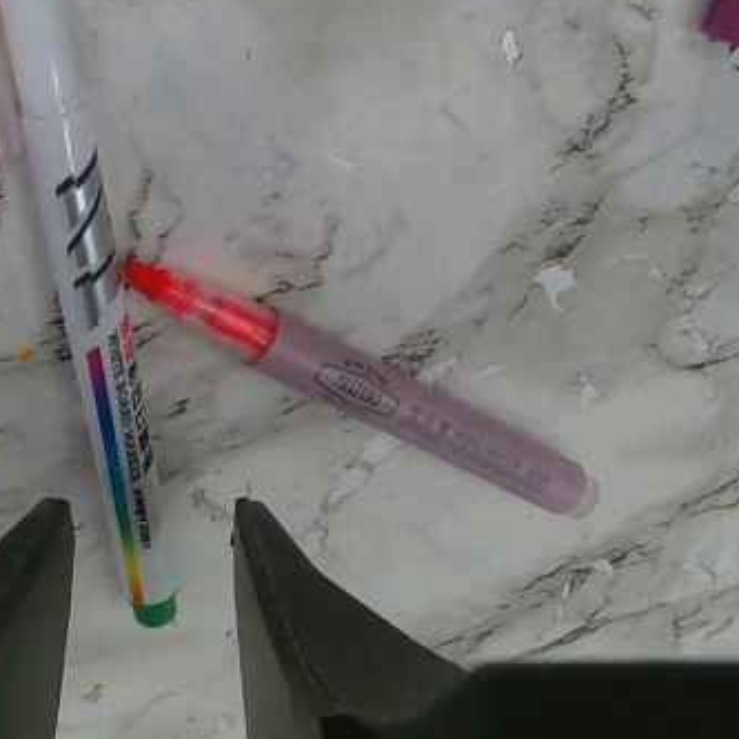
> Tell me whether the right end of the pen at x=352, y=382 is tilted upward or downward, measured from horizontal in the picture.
Down.
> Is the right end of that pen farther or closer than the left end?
Farther.
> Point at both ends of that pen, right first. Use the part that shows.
x=594, y=505 and x=128, y=267
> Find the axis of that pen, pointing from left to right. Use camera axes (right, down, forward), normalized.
x=0.77, y=0.41, z=0.50
